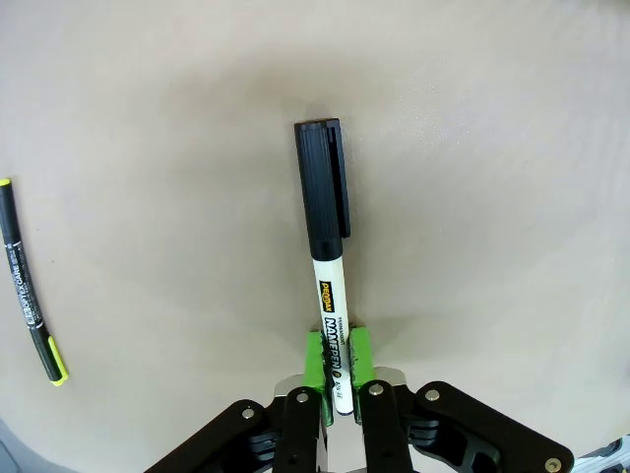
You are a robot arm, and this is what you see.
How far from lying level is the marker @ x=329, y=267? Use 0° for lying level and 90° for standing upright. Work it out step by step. Ends: lower x=344, y=414; upper x=314, y=120
Axis, upper to lower (right, down, forward): [0.11, 0.93, 0.34]
Up: [-0.05, 0.36, -0.93]
Result: 0 deg
